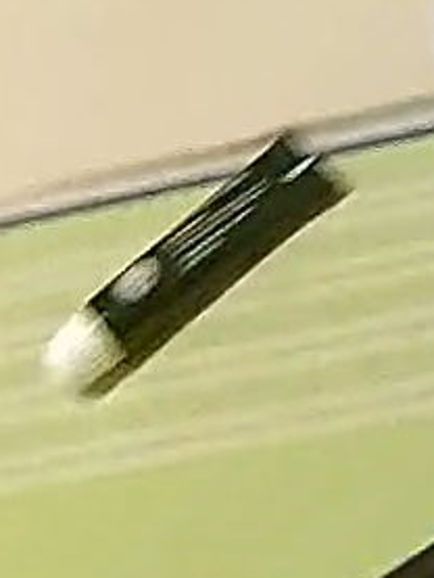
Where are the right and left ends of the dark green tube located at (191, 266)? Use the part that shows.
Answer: (326, 152) and (60, 383)
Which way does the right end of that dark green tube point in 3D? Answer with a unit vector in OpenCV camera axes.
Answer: [0.76, -0.63, 0.13]
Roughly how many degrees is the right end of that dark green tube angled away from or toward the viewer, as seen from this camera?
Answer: 7 degrees away.
